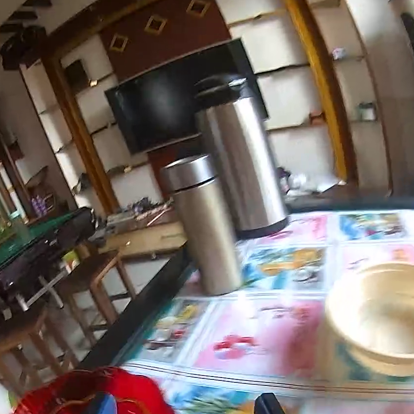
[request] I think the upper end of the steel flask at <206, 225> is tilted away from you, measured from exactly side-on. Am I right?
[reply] No
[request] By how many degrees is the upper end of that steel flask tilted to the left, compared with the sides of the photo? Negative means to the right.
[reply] 18
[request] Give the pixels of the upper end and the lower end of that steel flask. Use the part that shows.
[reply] <184, 158> and <227, 293>
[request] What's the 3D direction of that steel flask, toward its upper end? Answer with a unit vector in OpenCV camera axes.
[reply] (-0.28, -0.93, -0.24)
